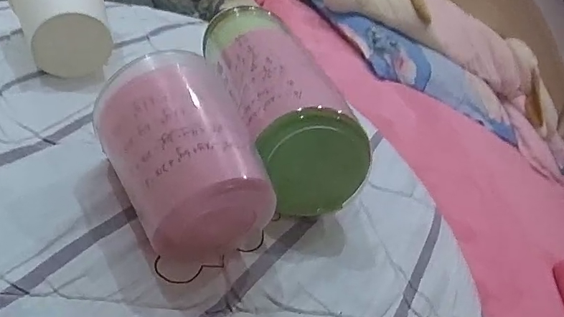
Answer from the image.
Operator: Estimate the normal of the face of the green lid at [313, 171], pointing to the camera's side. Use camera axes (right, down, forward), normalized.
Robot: x=0.30, y=0.58, z=-0.76
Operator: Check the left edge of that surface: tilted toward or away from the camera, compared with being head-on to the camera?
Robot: toward
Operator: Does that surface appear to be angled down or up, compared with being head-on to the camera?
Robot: down
